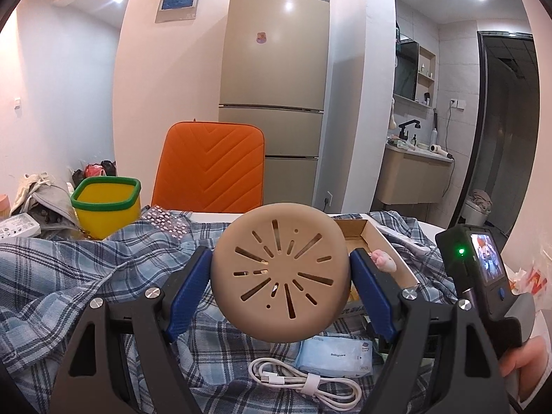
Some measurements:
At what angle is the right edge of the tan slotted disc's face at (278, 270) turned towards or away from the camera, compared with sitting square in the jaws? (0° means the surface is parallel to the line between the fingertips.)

towards by 4°

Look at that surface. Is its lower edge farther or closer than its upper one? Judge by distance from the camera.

closer

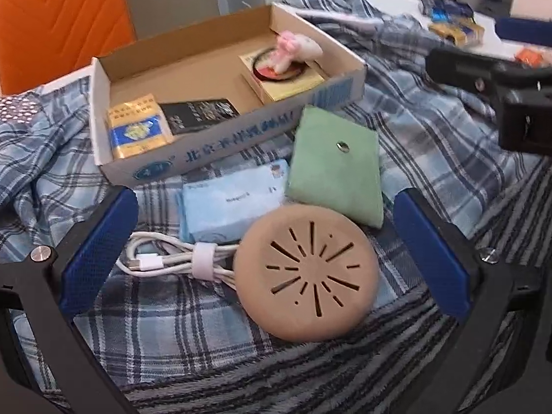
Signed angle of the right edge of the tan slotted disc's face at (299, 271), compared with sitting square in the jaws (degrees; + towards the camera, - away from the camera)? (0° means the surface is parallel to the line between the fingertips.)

-12

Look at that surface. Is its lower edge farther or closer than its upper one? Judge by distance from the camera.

closer

